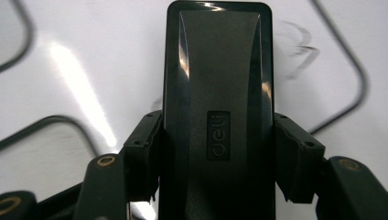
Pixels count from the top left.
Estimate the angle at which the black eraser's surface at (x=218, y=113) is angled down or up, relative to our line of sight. up by 6 degrees
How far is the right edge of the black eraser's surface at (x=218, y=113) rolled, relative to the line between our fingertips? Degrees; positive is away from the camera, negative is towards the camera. -1
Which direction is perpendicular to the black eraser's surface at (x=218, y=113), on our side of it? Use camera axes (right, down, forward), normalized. x=-0.01, y=-0.12, z=-0.99
